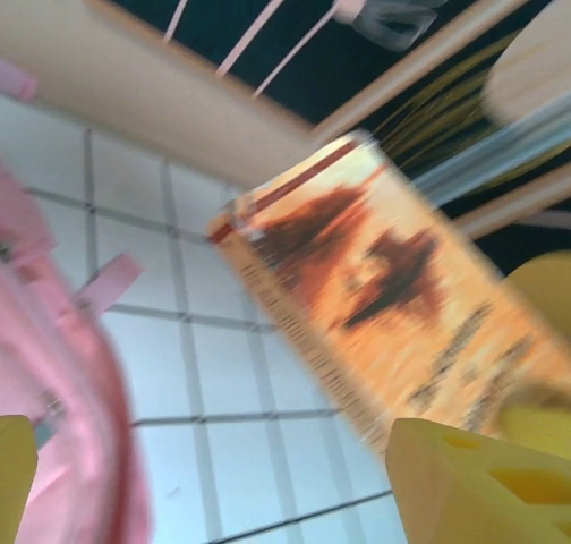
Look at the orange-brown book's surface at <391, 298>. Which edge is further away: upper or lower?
Upper
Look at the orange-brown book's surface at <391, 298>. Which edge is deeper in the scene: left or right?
Right
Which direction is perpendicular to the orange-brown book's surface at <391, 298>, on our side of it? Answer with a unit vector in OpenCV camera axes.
(0.50, -0.37, -0.78)
